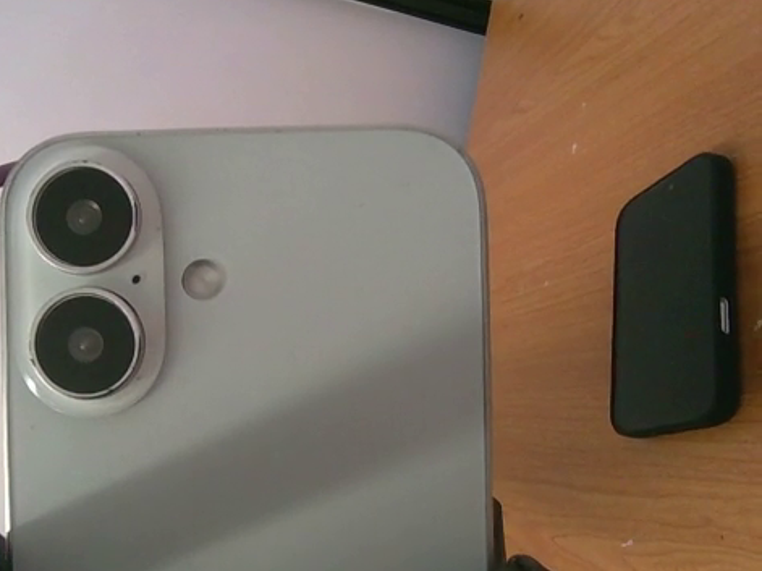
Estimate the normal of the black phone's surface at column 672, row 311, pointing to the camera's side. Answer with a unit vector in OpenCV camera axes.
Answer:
(-0.94, -0.23, -0.27)
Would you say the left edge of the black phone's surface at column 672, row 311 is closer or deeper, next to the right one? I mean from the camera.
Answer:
deeper
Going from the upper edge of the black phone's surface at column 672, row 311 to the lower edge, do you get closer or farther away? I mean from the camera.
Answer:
closer
